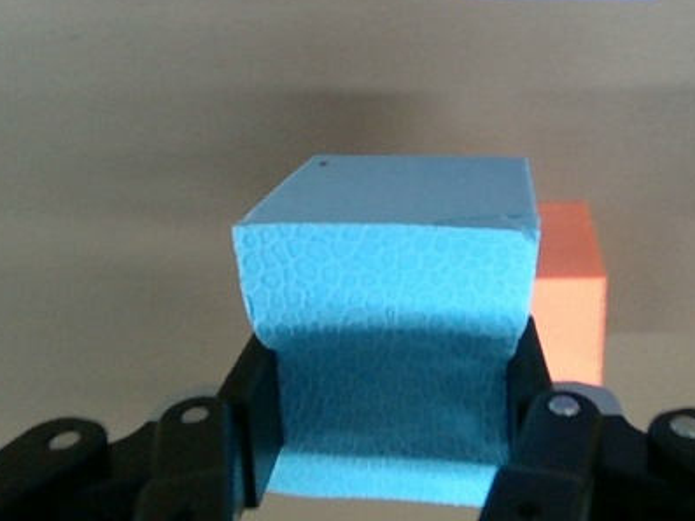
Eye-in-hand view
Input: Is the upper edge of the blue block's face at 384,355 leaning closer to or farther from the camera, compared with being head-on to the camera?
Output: Closer to the camera.
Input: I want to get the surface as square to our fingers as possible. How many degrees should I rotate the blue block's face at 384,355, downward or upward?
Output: Turn it upward by 5 degrees.
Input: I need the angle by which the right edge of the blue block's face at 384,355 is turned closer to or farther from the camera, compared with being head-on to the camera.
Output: Closer to the camera by 11 degrees.
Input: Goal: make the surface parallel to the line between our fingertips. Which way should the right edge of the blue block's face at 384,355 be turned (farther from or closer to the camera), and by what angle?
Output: Turn it farther from the camera by 5 degrees.
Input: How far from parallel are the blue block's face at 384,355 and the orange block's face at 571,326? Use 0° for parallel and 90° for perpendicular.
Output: 7 degrees.
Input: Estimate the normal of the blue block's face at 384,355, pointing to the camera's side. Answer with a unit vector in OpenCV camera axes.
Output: [-0.21, 0.41, -0.89]
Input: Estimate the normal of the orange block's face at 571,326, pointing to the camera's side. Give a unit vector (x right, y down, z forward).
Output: [-0.18, 0.52, -0.83]
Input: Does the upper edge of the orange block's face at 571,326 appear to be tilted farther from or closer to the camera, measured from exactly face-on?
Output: Closer to the camera.
